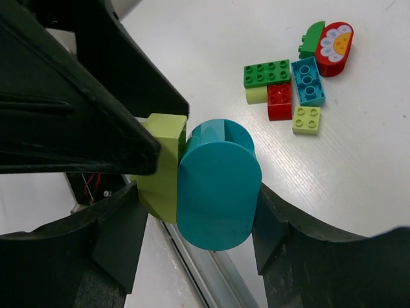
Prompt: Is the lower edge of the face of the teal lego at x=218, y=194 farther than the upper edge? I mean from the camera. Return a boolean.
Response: true

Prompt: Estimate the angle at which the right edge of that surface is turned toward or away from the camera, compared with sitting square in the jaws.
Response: 0°

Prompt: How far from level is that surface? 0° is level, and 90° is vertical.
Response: 44°

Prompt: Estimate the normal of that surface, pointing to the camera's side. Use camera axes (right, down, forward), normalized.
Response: [-0.01, 0.41, -0.91]

